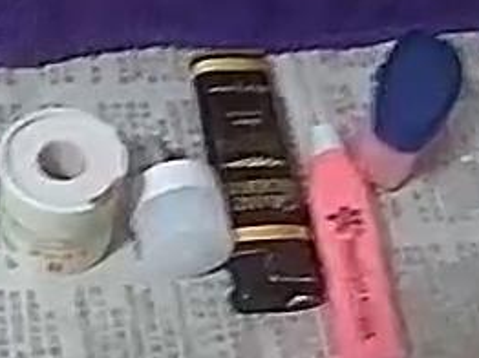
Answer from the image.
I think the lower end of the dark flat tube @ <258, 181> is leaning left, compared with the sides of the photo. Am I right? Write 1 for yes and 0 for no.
0
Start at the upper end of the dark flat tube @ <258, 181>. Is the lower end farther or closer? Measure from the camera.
Closer.
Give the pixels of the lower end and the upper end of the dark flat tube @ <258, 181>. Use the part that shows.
<290, 314> and <225, 49>
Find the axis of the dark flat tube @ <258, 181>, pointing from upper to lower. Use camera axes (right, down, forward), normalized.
x=0.20, y=0.81, z=-0.55
